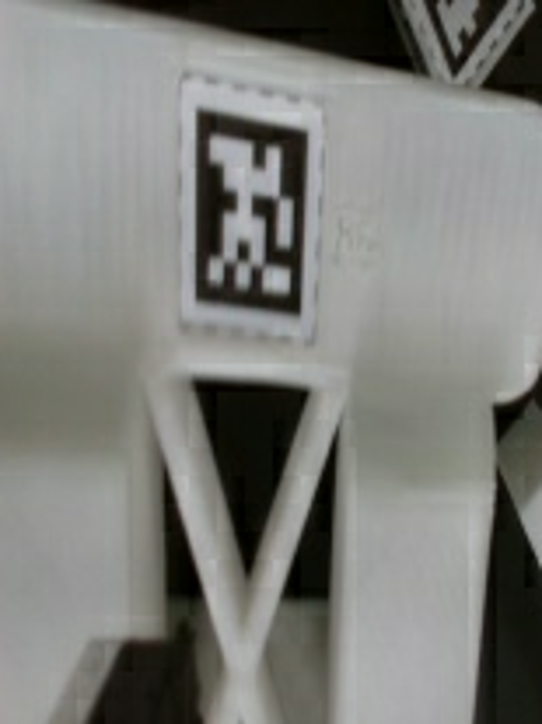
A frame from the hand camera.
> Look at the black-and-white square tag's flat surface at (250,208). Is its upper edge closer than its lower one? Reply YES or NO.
YES
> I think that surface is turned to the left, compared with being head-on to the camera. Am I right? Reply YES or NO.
YES
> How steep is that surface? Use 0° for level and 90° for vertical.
11°
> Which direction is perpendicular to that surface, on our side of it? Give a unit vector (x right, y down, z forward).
(-0.16, 0.47, -0.87)
